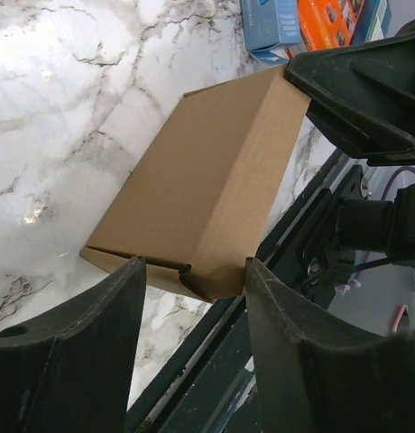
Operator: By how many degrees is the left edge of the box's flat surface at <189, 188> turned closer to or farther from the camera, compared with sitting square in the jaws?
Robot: Farther from the camera by 33 degrees
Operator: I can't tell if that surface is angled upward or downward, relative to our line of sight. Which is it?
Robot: Upward
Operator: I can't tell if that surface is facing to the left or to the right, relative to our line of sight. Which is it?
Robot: To the left
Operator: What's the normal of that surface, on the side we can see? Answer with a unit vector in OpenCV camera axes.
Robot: (-0.56, -0.56, -0.62)
